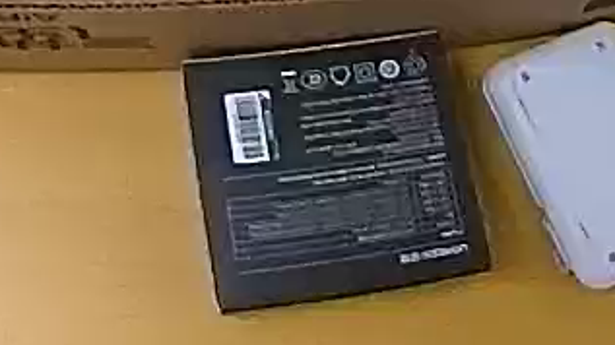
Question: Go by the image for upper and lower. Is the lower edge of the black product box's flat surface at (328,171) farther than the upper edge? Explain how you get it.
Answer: Normal (right, down, forward): x=0.05, y=-0.15, z=-0.99
Result: no

